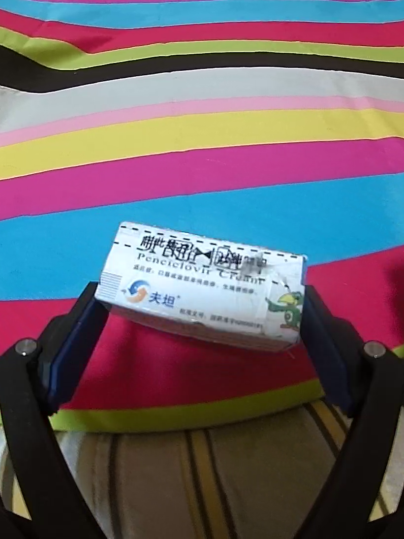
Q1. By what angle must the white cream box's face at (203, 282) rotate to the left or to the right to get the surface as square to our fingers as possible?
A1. Turn it 1° right.

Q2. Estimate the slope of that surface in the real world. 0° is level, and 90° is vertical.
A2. 6°.

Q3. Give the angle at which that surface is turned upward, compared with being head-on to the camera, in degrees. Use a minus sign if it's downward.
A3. 16

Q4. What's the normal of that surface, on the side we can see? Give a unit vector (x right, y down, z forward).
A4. [0.00, -0.32, -0.95]

